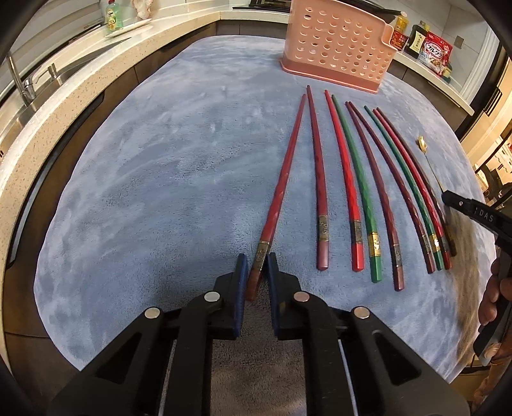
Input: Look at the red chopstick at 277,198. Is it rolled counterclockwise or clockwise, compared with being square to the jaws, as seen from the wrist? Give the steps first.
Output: Ends: upper 304,95; lower 247,300
Axis, lower to upper (right, down, forward): x=0.28, y=-0.85, z=0.45
Fingers: x=-0.01, y=-0.27, z=0.96
Result: CW.
